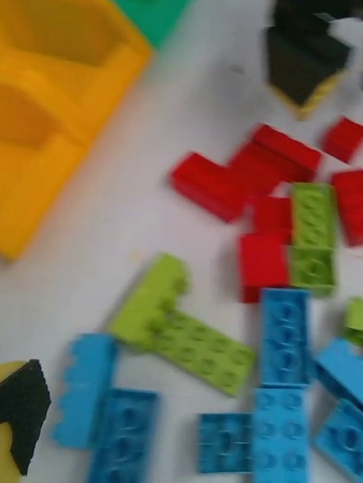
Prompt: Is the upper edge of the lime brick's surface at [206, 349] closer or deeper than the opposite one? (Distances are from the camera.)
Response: deeper

